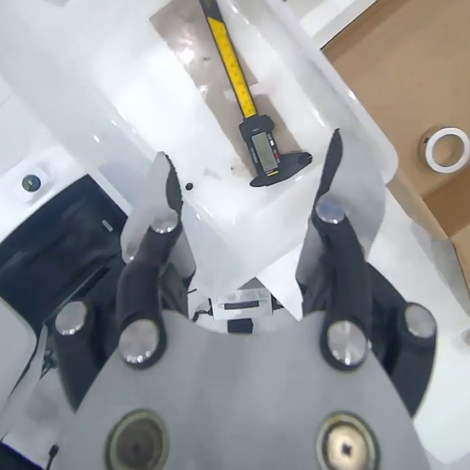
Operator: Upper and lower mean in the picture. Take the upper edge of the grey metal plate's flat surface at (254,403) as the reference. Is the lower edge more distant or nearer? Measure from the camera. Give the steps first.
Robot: Normal (right, down, forward): [-0.03, -0.65, -0.76]
Result: Nearer
